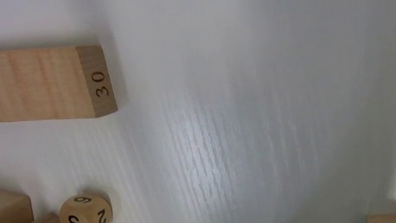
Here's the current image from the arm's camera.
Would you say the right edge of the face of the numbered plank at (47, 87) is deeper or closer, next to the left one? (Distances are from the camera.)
Closer.
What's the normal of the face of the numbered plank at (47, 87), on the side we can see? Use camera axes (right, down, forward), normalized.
x=-0.37, y=0.17, z=-0.91
